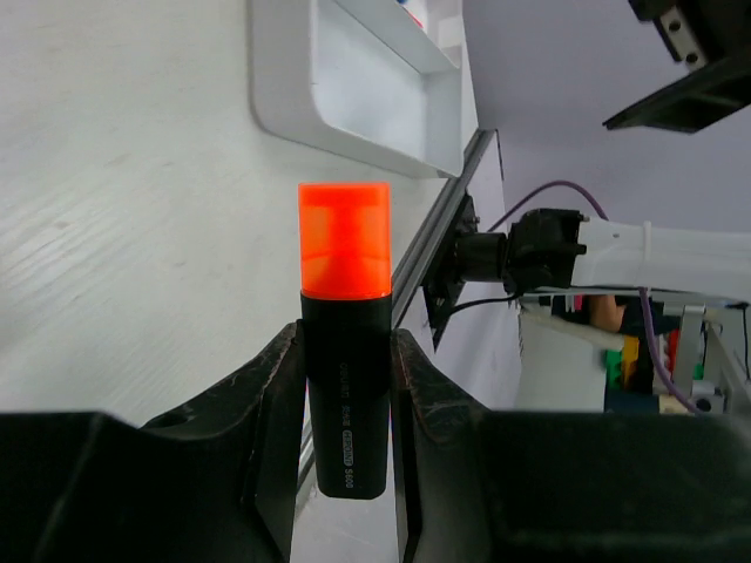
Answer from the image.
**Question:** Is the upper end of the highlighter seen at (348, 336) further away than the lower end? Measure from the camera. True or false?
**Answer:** false

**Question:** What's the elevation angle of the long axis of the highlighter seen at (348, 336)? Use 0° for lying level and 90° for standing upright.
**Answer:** 4 degrees

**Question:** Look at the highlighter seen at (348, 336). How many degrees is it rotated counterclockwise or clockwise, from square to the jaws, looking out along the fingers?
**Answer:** 0 degrees

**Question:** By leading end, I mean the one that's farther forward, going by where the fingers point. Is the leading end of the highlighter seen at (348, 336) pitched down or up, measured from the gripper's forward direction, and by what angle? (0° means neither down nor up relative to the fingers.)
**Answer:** up by 54 degrees

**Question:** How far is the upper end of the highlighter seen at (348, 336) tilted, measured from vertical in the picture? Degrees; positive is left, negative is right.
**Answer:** 1

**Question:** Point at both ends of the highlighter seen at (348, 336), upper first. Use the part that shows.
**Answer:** (346, 184) and (352, 499)

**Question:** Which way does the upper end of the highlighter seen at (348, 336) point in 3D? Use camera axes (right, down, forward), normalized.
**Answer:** x=0.00, y=-0.97, z=-0.24

